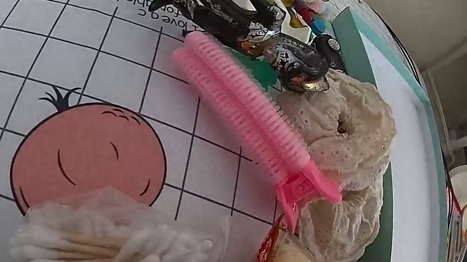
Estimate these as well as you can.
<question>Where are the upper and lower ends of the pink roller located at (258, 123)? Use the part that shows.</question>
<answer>(182, 40) and (320, 218)</answer>
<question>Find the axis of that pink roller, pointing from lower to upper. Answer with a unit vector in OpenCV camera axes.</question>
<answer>(-0.62, -0.78, 0.11)</answer>
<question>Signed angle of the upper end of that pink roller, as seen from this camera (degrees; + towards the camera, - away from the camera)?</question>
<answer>-5</answer>
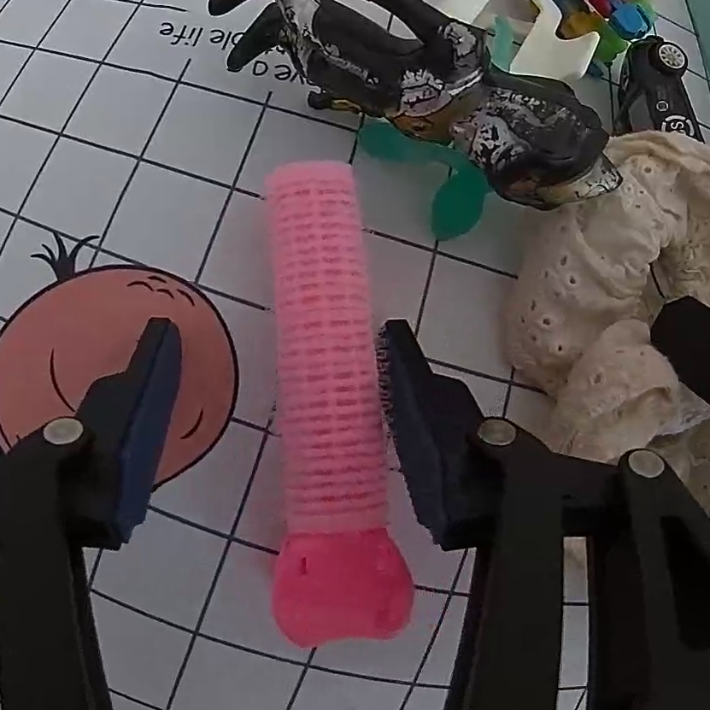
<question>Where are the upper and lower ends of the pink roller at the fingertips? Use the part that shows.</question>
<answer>(309, 162) and (344, 645)</answer>
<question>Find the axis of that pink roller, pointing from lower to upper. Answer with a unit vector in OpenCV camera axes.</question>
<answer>(-0.10, -0.99, 0.13)</answer>
